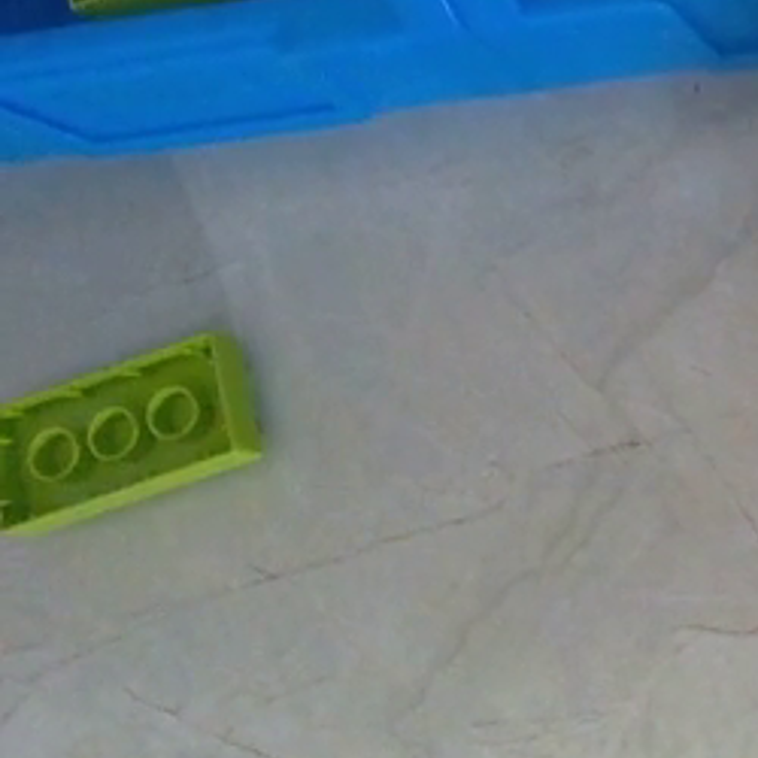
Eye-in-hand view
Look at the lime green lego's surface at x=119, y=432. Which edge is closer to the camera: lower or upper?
the lower edge

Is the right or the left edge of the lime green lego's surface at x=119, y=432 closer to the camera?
the right edge

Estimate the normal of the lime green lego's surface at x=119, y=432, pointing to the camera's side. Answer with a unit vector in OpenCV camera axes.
x=-0.53, y=-0.17, z=-0.83

